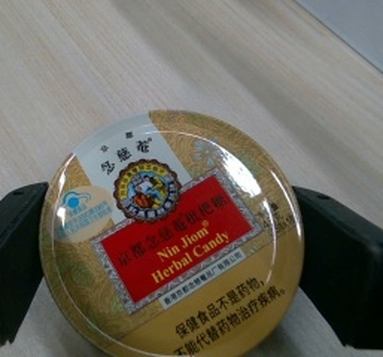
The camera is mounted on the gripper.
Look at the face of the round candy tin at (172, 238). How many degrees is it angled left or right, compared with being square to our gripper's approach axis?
4 degrees left
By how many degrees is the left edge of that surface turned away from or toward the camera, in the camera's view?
4 degrees toward
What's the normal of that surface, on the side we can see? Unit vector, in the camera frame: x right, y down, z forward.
(0.13, -0.31, -0.94)
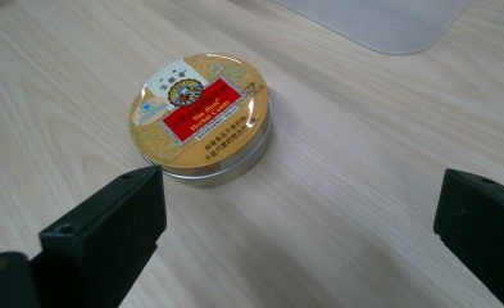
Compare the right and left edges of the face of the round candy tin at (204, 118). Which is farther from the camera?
Left
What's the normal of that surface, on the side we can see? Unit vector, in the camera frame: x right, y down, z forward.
(-0.15, -0.46, -0.88)
